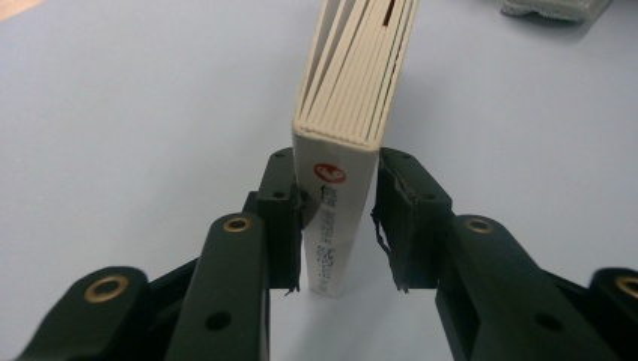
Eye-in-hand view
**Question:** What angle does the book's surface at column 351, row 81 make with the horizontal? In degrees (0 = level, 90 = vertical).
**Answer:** 10 deg.

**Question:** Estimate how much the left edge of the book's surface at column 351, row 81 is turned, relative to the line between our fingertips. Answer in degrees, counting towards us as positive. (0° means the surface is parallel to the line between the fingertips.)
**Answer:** 1

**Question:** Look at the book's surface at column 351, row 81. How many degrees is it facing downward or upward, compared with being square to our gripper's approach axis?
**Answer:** 38 deg up.

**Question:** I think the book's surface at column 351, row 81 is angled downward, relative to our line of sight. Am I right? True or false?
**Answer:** False.

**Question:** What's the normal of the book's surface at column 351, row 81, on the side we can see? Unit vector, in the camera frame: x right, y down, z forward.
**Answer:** x=0.01, y=-0.35, z=-0.94

